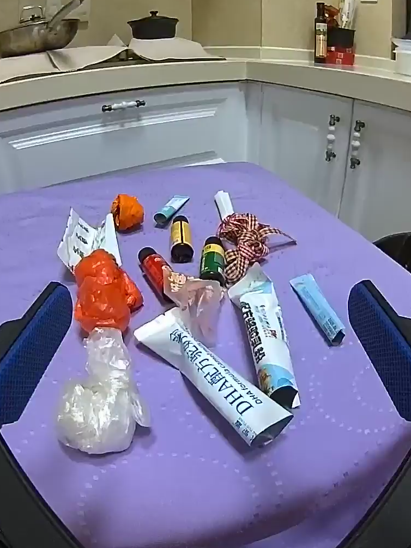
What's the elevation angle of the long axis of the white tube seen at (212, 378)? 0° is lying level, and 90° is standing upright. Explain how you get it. Ends: right (279, 433); left (149, 317)
Axis, left to right (right, down, forward): (0.59, 0.38, -0.72)
Up: (-0.02, -0.78, -0.62)
Result: 8 degrees
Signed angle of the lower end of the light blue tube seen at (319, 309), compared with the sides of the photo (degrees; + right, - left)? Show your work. Ends: lower (341, 342); upper (297, 275)
Result: 33
